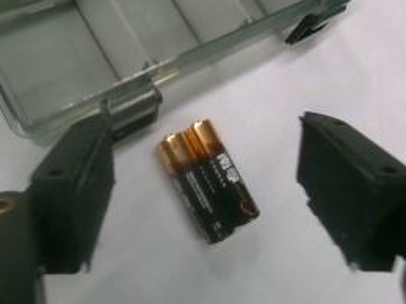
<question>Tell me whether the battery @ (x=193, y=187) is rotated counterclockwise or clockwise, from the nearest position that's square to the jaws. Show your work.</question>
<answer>Ends: upper (x=165, y=137); lower (x=222, y=240)
Axis, lower to upper (right, down, forward): [-0.49, -0.87, 0.03]
Fingers: [-0.08, -0.40, 0.91]
Result: counterclockwise</answer>
